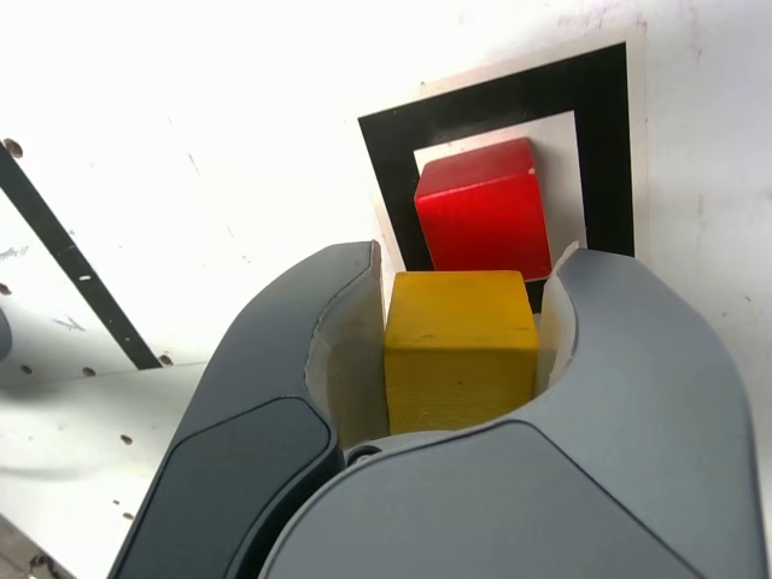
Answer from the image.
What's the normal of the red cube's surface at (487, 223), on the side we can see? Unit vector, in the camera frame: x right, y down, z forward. x=-0.19, y=0.52, z=-0.83
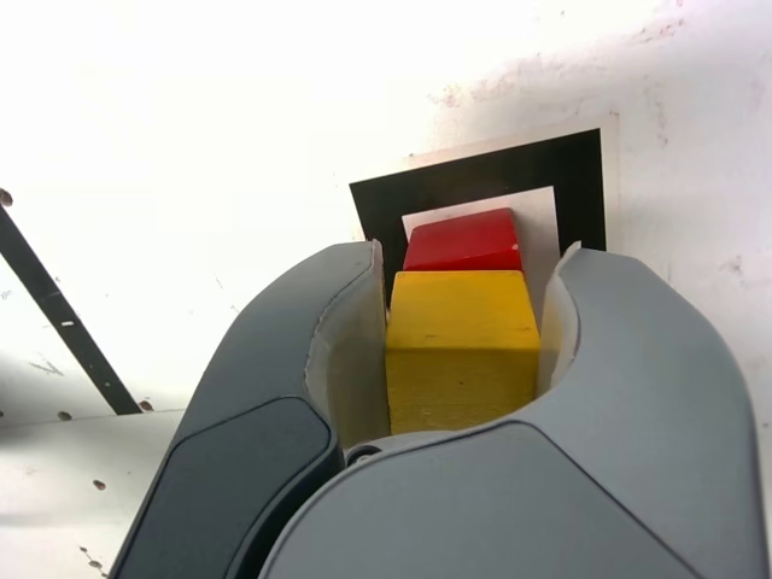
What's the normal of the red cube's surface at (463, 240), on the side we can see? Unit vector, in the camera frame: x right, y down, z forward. x=-0.23, y=-0.87, z=-0.44
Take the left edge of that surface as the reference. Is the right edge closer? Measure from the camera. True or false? true
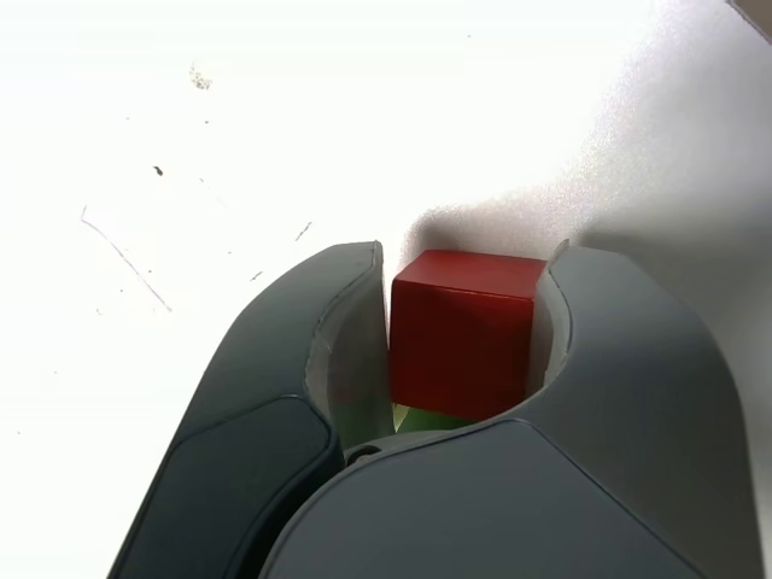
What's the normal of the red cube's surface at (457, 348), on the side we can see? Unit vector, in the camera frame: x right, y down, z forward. x=-0.31, y=0.17, z=-0.93
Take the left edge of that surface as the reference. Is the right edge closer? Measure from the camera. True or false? true
